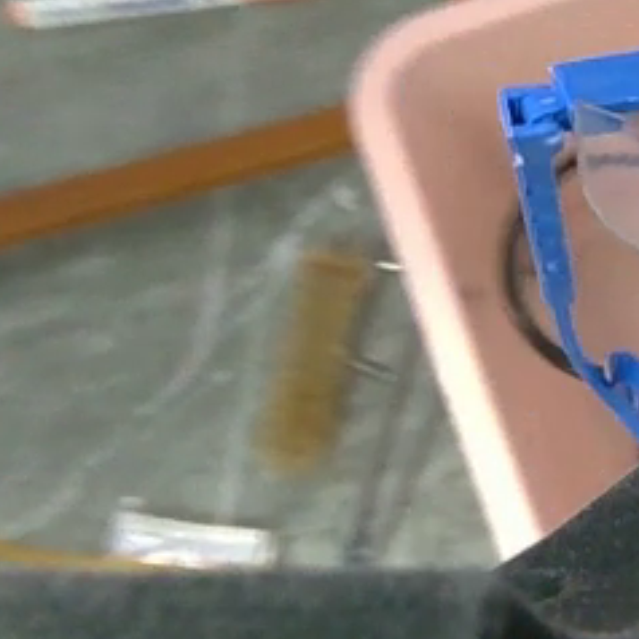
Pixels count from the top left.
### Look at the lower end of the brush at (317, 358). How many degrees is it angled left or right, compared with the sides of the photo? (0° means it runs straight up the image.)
12° left

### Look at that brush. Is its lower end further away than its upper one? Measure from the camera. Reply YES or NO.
NO

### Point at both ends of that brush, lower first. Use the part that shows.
(293, 473) and (340, 248)

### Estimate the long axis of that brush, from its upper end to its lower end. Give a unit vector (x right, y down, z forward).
(-0.17, 0.95, -0.27)

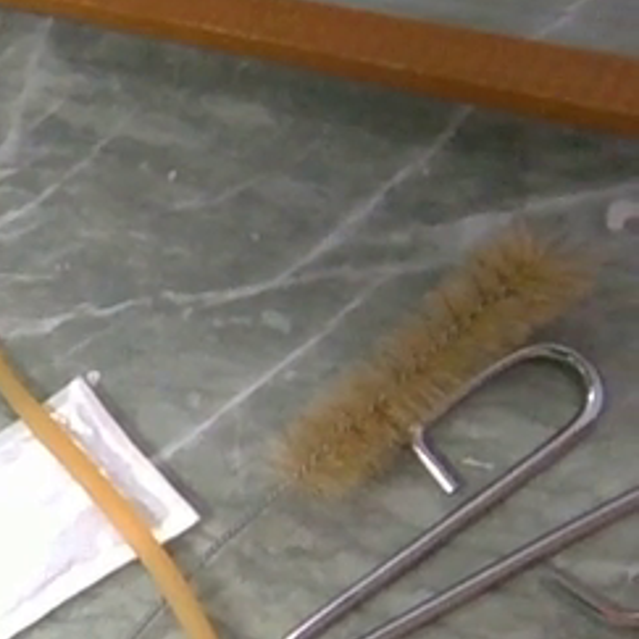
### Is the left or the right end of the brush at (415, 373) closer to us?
Left

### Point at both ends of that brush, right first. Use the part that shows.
(556, 245) and (293, 486)

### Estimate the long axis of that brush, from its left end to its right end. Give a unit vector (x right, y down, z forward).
(0.63, -0.70, 0.33)

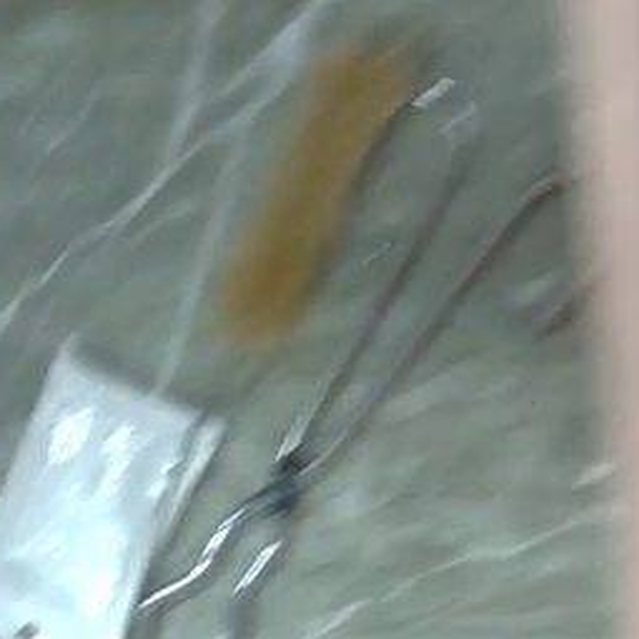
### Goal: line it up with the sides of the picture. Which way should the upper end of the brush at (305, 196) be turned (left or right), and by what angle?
Turn it 24° left

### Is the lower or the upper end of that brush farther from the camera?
Upper

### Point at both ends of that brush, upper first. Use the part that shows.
(378, 29) and (239, 346)

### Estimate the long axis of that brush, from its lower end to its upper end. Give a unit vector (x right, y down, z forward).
(0.39, -0.91, 0.11)

